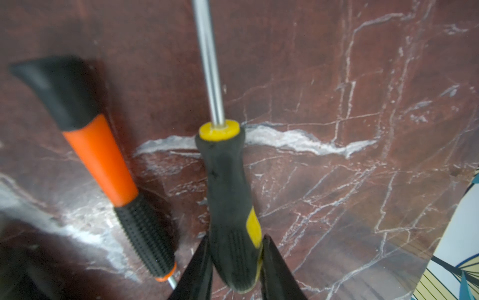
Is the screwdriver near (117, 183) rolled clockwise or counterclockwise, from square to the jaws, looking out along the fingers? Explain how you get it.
Ends: upper (45, 57); lower (176, 286)
Axis, lower to upper (right, down, forward): x=-0.20, y=-0.88, z=-0.42
Fingers: x=-0.01, y=-0.46, z=0.89
Result: counterclockwise
